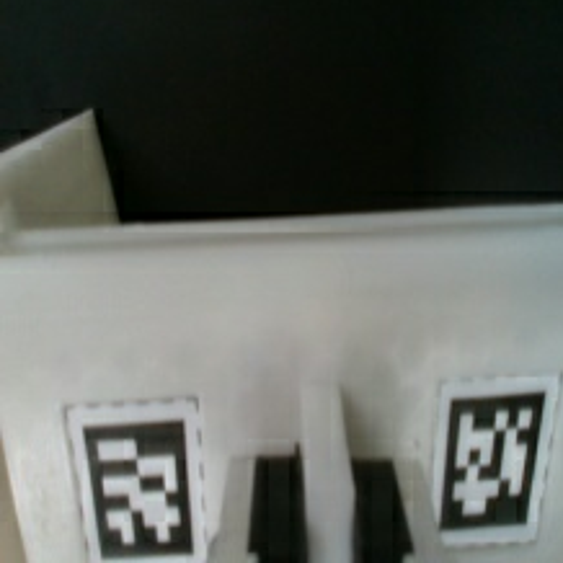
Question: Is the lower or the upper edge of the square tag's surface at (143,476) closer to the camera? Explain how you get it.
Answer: Normal (right, down, forward): x=0.02, y=0.37, z=-0.93
Result: the upper edge

